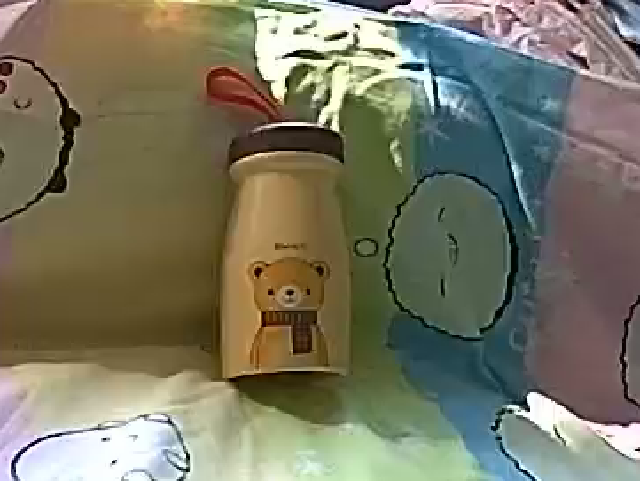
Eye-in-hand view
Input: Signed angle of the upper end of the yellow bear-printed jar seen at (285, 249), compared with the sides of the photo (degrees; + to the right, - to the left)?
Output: 0
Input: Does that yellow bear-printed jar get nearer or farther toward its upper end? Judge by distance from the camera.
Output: farther
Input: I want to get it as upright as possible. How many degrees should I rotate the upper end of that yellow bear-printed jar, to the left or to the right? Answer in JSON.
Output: {"turn": "right", "degrees": 21}
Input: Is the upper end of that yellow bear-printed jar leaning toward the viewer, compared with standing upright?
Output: no
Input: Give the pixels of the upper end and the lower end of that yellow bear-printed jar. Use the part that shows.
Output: (287, 123) and (286, 376)
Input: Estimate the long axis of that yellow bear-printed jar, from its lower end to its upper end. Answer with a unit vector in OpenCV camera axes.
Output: (-0.02, -0.94, 0.34)
